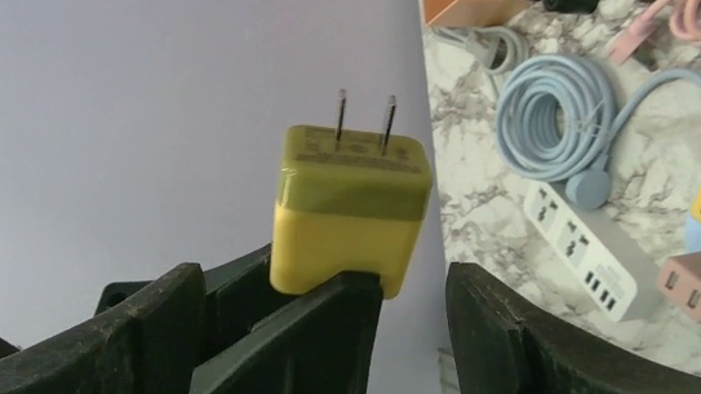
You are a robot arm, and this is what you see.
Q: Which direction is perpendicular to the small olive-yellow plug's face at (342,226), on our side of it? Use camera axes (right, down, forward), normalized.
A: x=0.05, y=0.55, z=-0.83
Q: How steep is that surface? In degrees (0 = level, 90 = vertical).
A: 77 degrees
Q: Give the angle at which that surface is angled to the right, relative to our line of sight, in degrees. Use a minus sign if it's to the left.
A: 3
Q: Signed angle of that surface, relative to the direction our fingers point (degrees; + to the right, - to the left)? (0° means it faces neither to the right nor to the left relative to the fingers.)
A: 2
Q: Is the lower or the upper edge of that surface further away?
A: The lower edge
